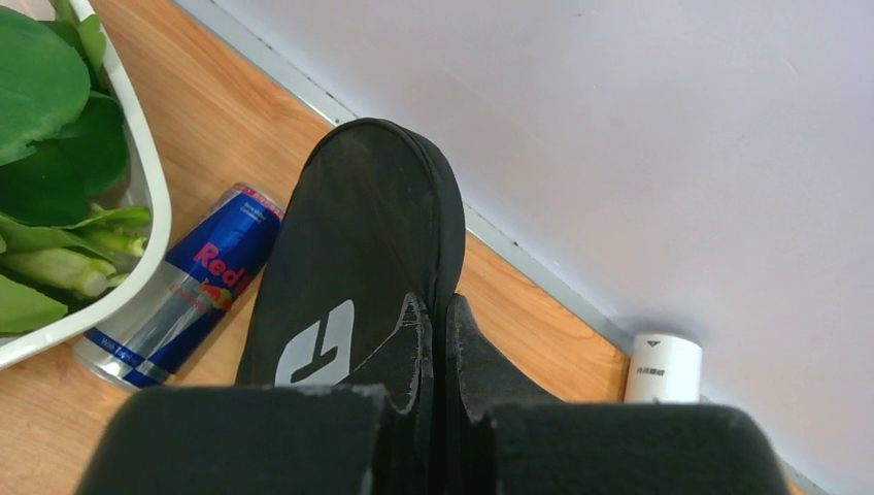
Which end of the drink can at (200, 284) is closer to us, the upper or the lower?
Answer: Lower.
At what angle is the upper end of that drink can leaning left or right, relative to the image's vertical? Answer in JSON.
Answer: {"direction": "right", "degrees": 38}
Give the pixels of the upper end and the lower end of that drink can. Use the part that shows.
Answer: (268, 196) and (120, 387)
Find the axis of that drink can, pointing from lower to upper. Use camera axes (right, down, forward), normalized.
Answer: x=0.41, y=-0.79, z=0.45
